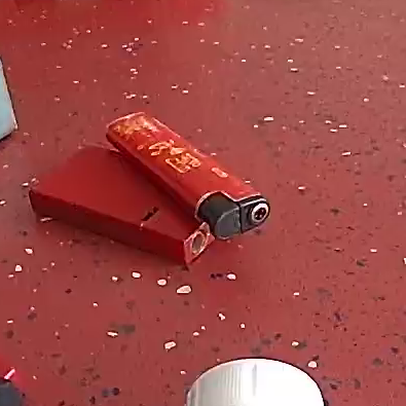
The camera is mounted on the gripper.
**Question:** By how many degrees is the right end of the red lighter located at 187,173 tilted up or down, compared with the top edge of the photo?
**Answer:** Down by 38°.

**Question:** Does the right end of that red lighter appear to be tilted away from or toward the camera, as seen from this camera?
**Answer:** Toward.

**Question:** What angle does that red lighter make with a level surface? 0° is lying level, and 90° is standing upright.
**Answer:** 0°.

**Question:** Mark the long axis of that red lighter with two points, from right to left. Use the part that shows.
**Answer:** 257,230 and 115,117

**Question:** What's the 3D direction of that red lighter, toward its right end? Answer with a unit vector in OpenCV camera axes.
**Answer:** x=0.53, y=0.45, z=-0.72

